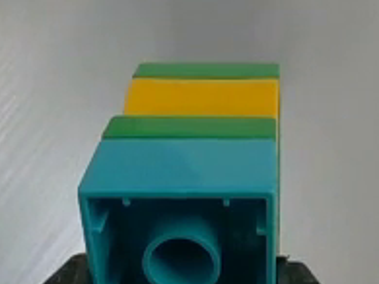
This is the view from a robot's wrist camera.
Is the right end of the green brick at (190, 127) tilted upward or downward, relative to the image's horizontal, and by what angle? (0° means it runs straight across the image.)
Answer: 0°
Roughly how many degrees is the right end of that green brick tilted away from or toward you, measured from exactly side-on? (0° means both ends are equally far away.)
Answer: Toward by 4°
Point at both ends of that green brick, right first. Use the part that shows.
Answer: (276, 127) and (103, 127)
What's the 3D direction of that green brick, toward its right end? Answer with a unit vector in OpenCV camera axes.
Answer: x=1.00, y=0.00, z=-0.07
